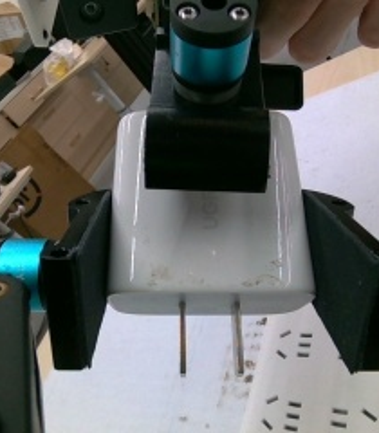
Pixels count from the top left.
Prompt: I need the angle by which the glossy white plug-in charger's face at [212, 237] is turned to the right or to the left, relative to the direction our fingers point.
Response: to the right by 5 degrees

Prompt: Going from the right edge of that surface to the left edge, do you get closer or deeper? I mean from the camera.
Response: closer

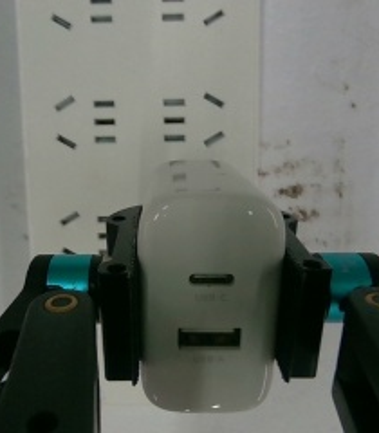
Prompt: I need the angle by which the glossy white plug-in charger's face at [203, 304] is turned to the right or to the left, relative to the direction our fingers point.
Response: 0 degrees

